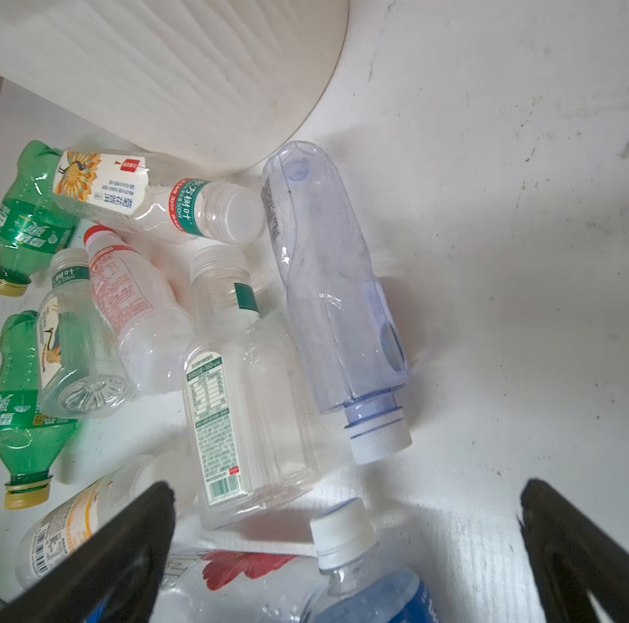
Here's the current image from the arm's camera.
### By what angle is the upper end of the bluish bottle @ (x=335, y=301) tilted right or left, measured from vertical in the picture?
left by 17°

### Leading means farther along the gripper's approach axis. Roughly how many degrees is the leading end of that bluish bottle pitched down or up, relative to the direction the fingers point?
up by 45°

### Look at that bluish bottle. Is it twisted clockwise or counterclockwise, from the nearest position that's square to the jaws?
counterclockwise

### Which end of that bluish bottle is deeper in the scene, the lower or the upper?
upper

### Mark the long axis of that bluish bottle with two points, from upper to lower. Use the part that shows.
(x=286, y=143) and (x=384, y=457)

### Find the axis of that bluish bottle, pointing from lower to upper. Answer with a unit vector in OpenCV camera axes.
x=-0.28, y=-0.91, z=0.30

